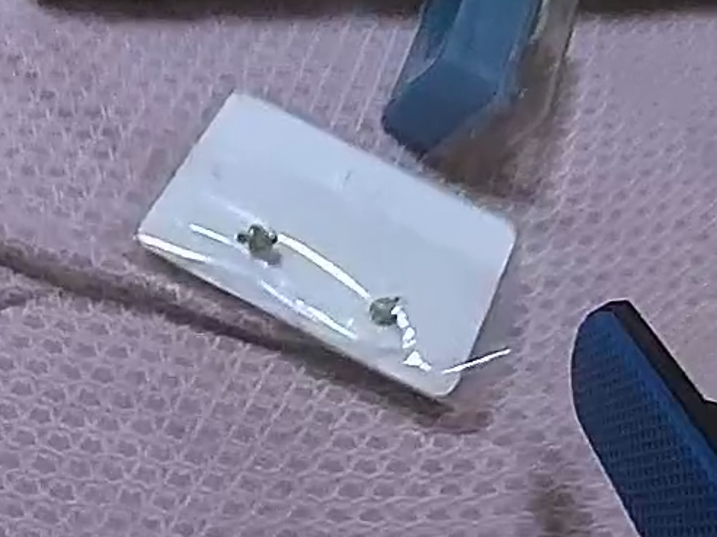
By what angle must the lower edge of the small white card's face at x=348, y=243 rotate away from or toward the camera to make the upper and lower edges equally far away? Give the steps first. Normal (right, down, forward): x=0.20, y=-0.41, z=-0.89
Result: turn it 26 degrees away from the camera
